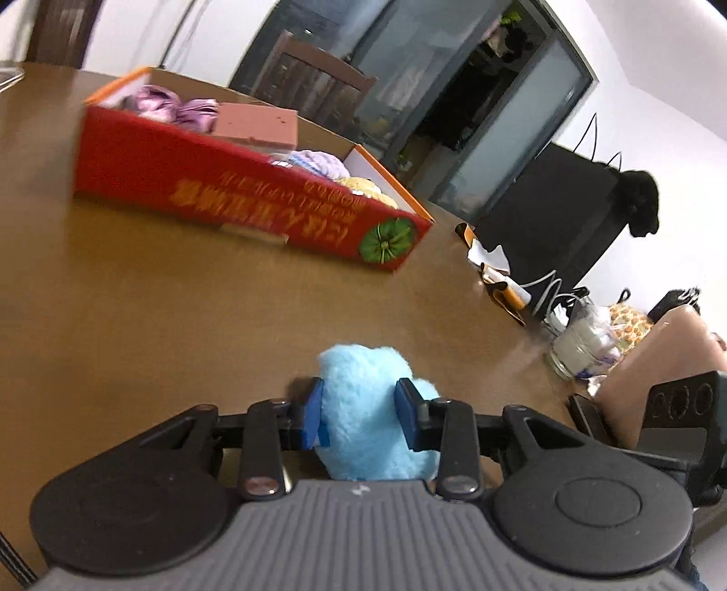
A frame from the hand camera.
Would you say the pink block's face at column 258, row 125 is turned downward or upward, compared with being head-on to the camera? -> up
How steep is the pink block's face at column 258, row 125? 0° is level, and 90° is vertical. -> 30 degrees
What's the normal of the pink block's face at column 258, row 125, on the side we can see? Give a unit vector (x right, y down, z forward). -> (0.40, -0.37, -0.84)
